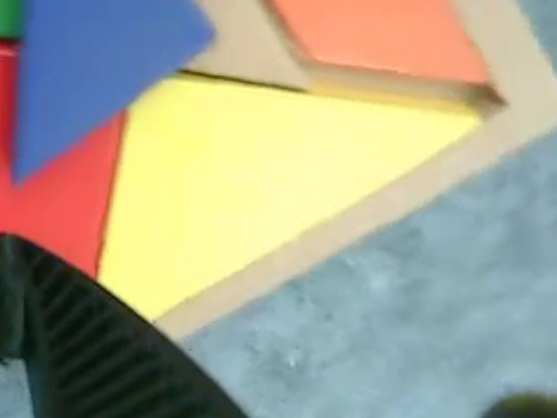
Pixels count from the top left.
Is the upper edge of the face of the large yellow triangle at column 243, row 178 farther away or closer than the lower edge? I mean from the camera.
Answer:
closer
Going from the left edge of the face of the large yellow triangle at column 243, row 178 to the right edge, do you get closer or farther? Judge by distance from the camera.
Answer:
farther
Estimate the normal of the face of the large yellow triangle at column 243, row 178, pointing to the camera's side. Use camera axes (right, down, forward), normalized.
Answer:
x=0.24, y=0.51, z=-0.82
